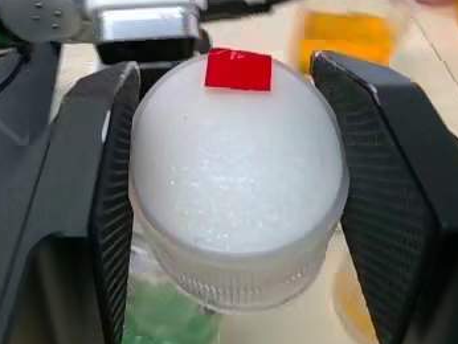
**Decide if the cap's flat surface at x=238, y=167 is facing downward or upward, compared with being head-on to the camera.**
Upward.

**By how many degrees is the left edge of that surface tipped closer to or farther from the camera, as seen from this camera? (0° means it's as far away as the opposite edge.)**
0°.

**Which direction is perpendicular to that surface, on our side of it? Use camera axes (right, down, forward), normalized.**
(-0.01, -0.39, -0.92)

